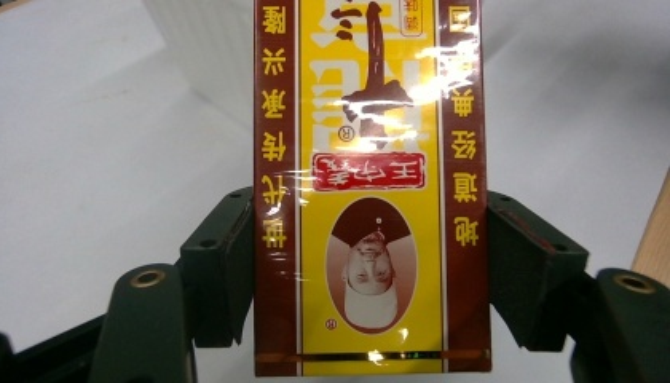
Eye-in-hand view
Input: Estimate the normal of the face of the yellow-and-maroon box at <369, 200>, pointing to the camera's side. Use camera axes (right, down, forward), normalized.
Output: [0.02, 0.00, -1.00]
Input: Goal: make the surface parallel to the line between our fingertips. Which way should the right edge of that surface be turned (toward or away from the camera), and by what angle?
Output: Turn it toward the camera by 1 degree
